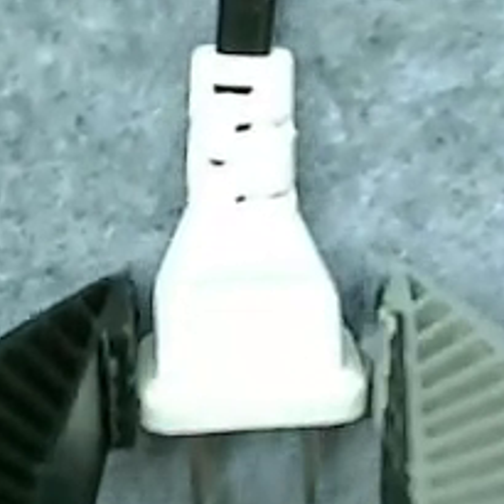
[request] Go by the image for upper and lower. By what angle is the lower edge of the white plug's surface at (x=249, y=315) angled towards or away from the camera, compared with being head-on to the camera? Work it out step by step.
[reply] Normal (right, down, forward): [0.08, 0.29, -0.95]
Result: Away by 20 degrees
